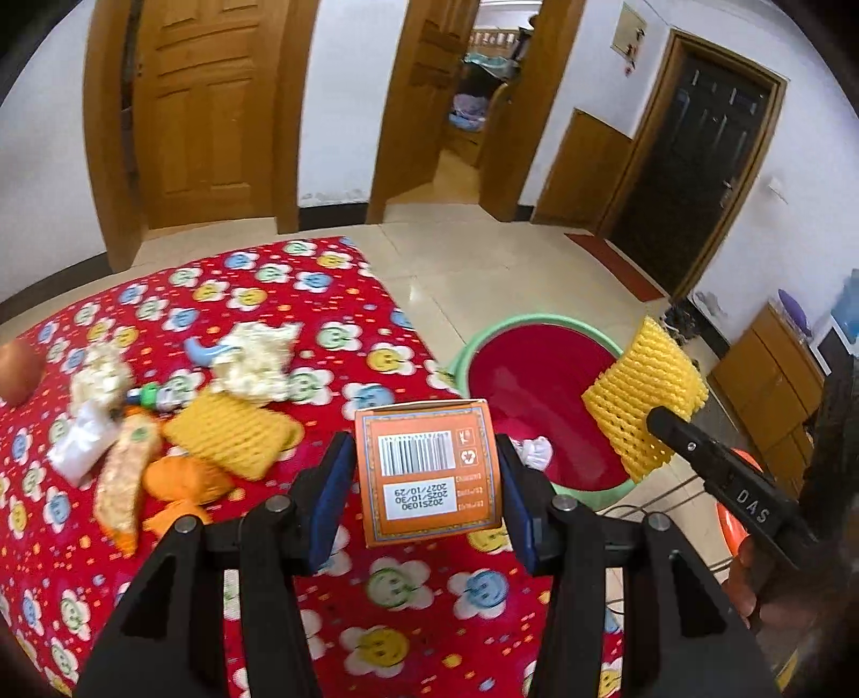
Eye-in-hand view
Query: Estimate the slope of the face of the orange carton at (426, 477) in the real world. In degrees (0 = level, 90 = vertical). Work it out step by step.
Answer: Normal (right, down, forward): [0.11, -0.41, -0.91]
Up: [0.21, -0.68, -0.70]
Result: 21°.
